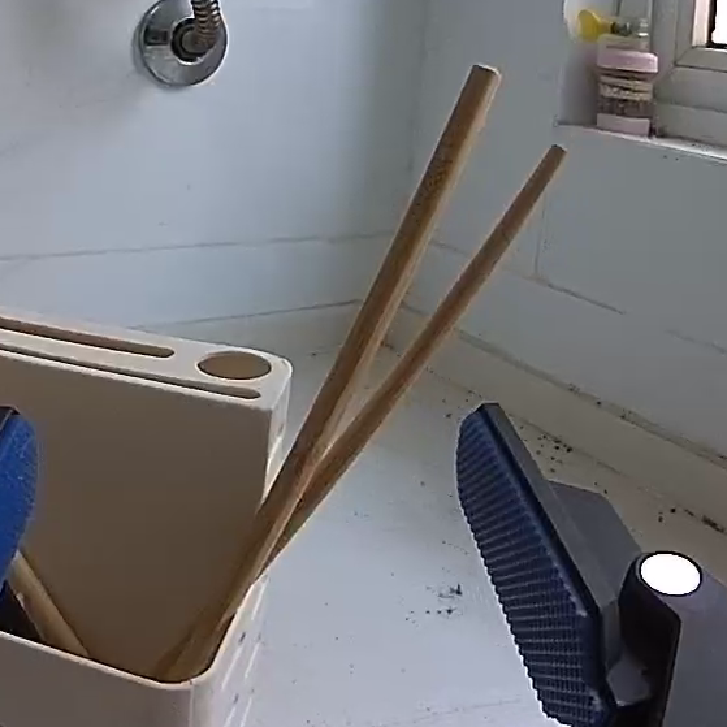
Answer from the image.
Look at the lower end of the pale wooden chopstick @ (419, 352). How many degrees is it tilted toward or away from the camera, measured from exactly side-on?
Away by 3 degrees.
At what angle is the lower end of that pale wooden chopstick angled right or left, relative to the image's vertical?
Left by 36 degrees.
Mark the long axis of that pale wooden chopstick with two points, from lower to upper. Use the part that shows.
(266, 548) and (561, 148)
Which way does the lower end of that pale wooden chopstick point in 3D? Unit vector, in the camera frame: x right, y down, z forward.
(-0.59, 0.80, 0.10)
